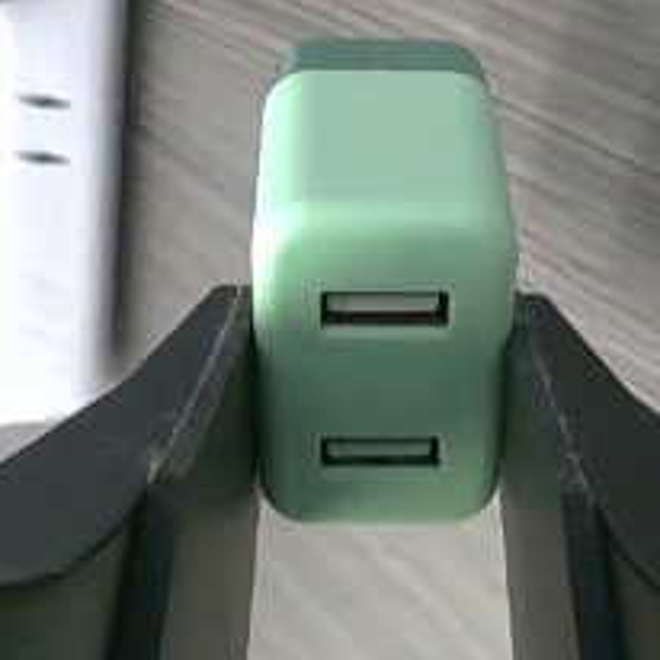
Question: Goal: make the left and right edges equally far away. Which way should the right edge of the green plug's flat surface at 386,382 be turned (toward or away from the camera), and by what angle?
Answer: turn it toward the camera by 2°

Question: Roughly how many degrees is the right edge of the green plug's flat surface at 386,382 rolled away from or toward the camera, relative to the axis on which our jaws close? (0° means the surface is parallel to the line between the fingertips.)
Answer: away by 3°

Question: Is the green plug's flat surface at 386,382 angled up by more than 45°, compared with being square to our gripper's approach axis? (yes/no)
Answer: no

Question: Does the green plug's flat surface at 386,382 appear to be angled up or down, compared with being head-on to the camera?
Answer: down

